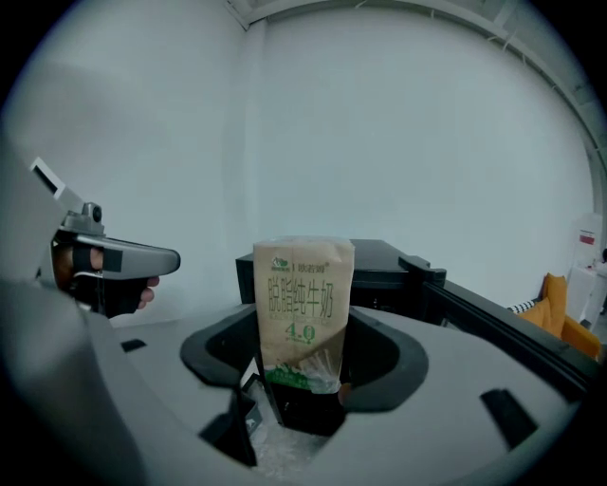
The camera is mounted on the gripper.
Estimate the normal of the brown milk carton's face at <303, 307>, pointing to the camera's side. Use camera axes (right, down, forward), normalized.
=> [-0.12, 0.04, -0.99]
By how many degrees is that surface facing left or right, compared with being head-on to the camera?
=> 8° left
